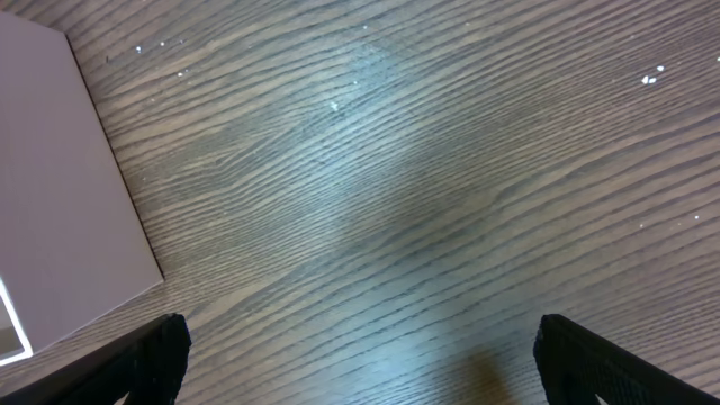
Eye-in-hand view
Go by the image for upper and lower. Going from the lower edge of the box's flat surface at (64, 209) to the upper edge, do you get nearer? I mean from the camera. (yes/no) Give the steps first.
Normal (right, down, forward): x=0.95, y=-0.31, z=-0.08
Result: No
